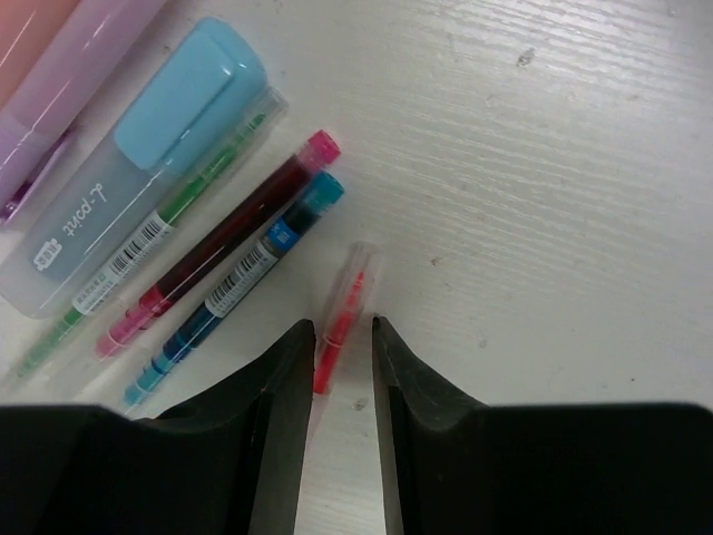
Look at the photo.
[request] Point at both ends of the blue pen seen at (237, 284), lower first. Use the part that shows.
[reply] (125, 403) and (336, 180)
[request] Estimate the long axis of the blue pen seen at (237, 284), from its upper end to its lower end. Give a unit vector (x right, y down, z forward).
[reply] [-0.69, 0.66, 0.30]
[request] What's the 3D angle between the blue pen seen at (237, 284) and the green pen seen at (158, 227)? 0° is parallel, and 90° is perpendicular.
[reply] 4 degrees
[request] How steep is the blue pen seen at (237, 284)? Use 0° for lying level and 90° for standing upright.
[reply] 1 degree
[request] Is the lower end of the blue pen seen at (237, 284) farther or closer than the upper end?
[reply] farther
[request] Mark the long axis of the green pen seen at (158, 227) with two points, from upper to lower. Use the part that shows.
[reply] (283, 98) and (11, 382)
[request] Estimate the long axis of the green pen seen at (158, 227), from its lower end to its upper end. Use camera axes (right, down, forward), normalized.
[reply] [0.74, -0.62, -0.27]
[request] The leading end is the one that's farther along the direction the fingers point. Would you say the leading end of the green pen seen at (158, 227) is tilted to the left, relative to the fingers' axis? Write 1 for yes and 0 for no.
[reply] 0
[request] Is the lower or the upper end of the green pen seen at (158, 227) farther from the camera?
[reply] the lower end
